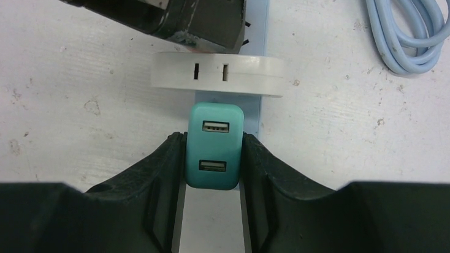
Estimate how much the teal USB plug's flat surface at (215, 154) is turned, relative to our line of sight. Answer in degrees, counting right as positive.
1
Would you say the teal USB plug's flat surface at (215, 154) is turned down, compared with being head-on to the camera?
yes
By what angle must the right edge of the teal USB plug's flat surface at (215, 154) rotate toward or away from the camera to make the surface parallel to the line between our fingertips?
turn it 1 degree toward the camera
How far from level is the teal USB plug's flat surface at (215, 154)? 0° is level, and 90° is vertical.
7 degrees
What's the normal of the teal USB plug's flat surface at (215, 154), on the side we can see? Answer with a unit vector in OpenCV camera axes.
[0.05, 0.10, -0.99]
